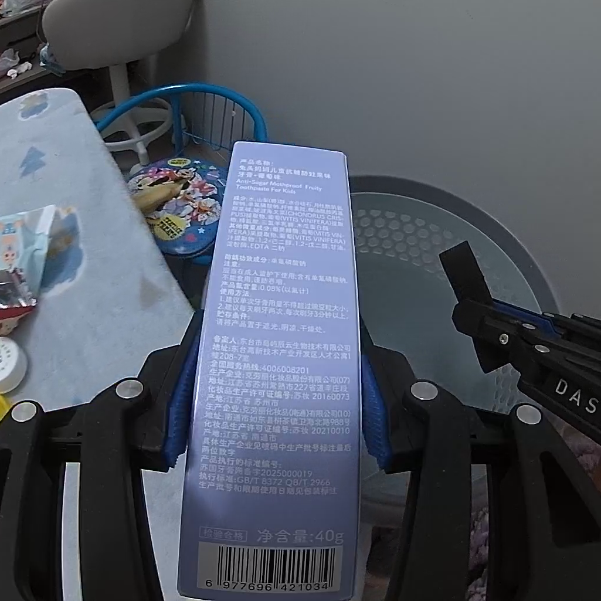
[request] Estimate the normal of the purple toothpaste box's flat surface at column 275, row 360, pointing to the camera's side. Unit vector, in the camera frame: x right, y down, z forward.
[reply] x=0.16, y=-0.40, z=-0.90
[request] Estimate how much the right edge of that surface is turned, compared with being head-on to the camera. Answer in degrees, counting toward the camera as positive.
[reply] -6
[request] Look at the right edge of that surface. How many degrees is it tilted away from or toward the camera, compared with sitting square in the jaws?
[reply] Away by 5°
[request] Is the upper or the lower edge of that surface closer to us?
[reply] Lower
